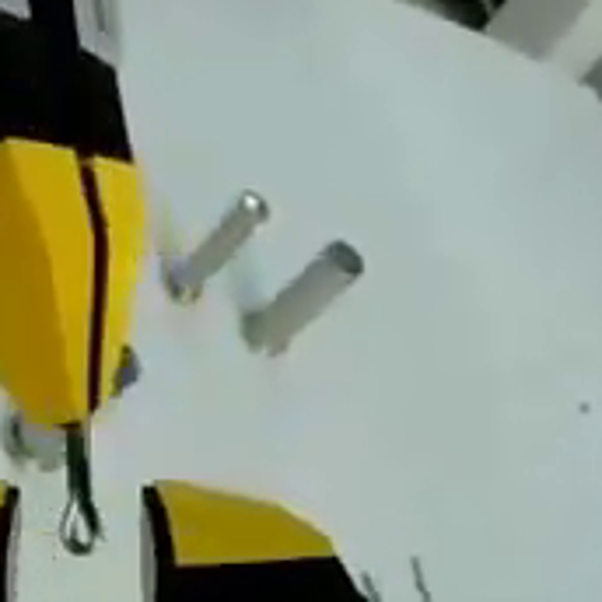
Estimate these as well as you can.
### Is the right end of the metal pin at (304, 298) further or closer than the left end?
Closer.

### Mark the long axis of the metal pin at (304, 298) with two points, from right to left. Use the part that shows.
(355, 249) and (251, 346)

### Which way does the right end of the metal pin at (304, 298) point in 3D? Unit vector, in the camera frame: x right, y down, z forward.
(0.59, -0.54, -0.60)

